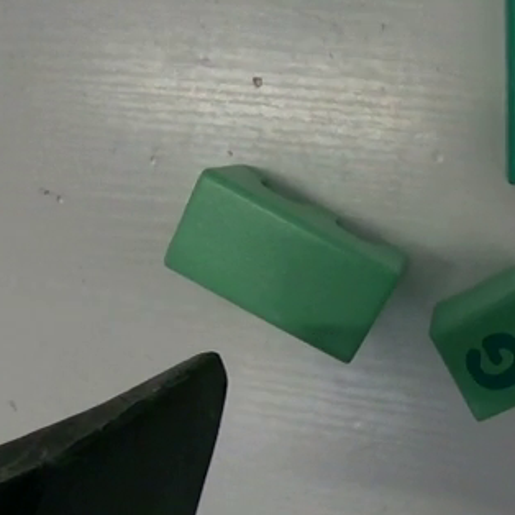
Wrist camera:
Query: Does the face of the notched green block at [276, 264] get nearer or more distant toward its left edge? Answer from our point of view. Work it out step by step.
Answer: Normal (right, down, forward): [-0.31, 0.17, -0.94]
Result: more distant
